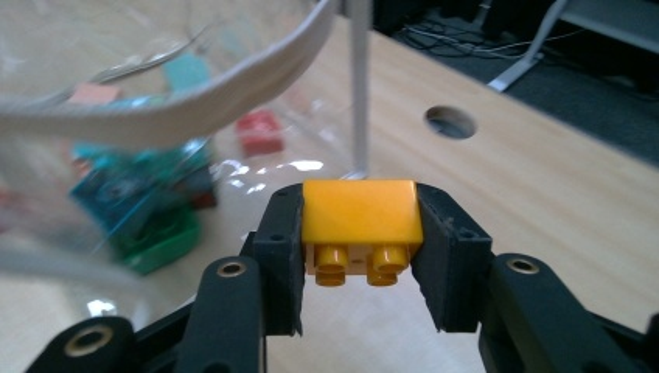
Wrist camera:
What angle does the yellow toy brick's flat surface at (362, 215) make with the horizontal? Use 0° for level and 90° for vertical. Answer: 11 degrees
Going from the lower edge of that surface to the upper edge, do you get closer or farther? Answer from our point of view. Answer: Farther
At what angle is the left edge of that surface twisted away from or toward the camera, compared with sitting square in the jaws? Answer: Away by 2 degrees
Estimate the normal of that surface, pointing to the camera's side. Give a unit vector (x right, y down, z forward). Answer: (-0.02, -0.51, -0.86)
